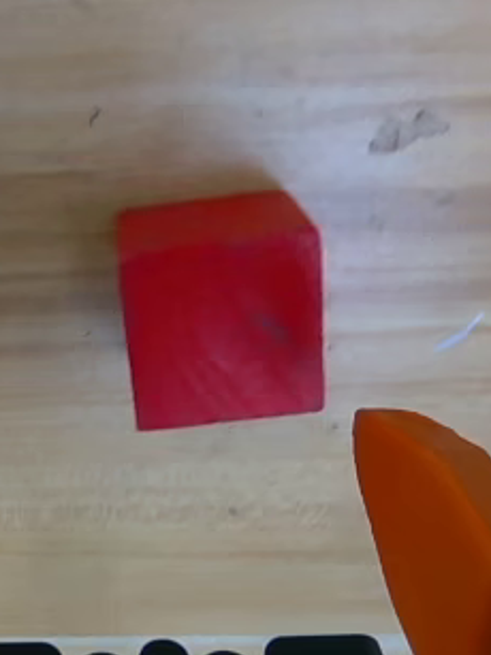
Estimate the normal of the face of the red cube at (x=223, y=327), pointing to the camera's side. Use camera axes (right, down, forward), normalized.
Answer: x=0.15, y=0.32, z=-0.93
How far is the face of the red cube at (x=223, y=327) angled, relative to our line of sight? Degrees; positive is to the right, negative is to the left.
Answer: 7
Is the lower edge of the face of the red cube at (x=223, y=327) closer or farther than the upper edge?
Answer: Farther
